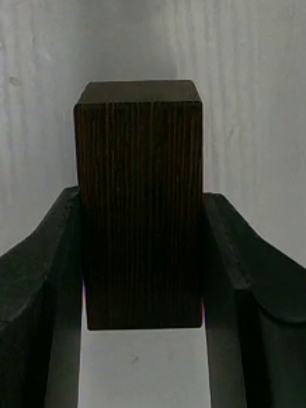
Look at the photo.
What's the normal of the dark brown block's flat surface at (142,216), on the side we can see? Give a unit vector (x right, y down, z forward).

(0.05, 0.32, -0.95)

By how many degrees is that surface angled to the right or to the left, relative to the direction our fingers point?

To the right by 4 deg

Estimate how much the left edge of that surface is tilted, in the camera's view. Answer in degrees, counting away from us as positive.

-2

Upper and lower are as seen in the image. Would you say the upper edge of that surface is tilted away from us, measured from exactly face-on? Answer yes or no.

No

